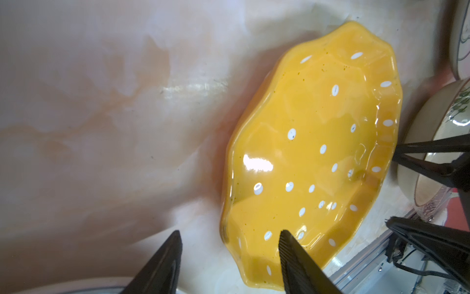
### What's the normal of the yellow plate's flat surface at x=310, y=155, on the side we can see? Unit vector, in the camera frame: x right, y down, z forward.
x=0.46, y=0.29, z=-0.84

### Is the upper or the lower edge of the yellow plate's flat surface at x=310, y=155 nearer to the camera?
upper

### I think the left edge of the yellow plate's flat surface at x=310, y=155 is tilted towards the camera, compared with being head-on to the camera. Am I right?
yes

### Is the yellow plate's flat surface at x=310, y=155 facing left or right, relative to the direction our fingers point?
right

